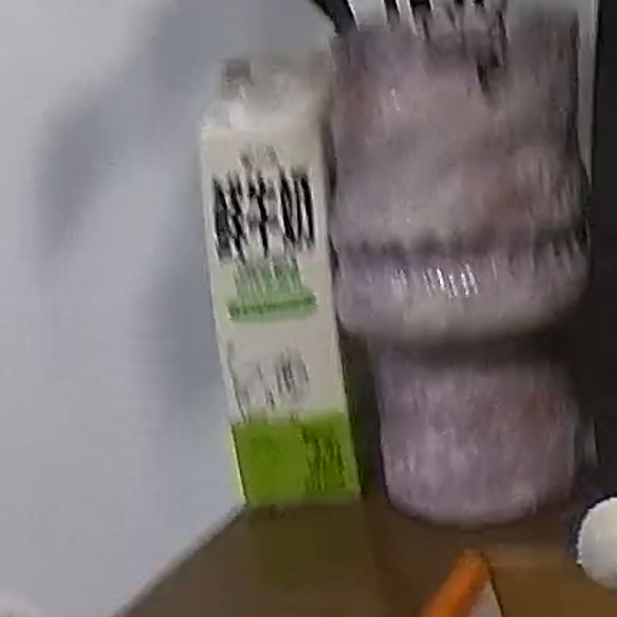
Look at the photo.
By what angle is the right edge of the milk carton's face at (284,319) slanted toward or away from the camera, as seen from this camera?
18 deg toward the camera
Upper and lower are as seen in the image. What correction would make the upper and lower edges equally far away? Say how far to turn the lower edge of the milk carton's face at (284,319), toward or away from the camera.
Turn it 12 deg toward the camera
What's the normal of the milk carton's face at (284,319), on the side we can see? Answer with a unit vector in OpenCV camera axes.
(-0.29, 0.19, -0.94)
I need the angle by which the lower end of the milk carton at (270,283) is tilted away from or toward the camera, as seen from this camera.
7 deg away from the camera
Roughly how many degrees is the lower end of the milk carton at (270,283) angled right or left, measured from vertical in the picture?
6 deg right
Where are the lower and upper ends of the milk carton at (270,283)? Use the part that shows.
(304,509) and (258,56)
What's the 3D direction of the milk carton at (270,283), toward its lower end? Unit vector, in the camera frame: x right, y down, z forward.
(0.14, 0.98, 0.15)
